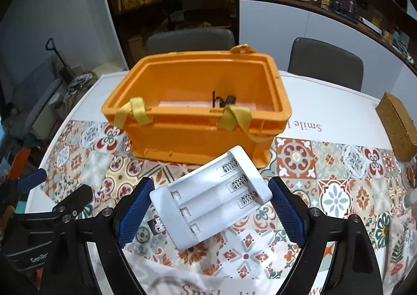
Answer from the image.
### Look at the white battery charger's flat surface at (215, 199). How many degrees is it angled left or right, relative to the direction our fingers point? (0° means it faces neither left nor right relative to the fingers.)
1° left

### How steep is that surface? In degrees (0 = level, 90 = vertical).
10°

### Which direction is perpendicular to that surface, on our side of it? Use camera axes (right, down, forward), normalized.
(-0.02, -0.40, -0.92)

